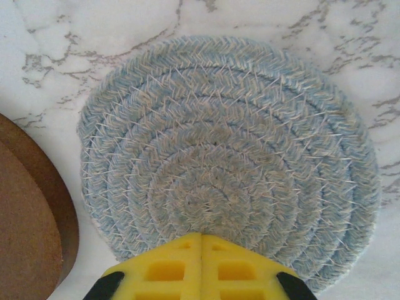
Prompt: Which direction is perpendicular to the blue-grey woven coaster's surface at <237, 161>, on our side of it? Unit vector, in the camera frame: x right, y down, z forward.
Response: x=-0.16, y=0.31, z=-0.94

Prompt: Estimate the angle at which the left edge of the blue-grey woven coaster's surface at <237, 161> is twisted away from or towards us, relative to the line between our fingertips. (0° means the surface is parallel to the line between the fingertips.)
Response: away by 9°

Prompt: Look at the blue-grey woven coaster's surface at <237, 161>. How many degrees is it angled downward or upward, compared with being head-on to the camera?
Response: down by 21°

